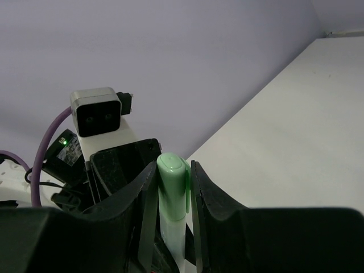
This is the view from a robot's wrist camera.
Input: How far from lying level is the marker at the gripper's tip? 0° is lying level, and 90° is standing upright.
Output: 49°
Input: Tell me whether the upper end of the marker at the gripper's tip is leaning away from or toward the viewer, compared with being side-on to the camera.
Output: toward
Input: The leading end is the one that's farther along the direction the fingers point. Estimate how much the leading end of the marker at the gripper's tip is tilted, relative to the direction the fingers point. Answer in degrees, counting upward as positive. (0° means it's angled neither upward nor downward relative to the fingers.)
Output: 70
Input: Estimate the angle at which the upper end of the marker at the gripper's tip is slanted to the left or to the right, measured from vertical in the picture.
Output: left by 1°
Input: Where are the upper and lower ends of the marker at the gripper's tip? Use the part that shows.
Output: (172, 152) and (175, 272)
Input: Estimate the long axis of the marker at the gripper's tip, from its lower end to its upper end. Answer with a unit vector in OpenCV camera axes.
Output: [0.00, -0.87, -0.49]
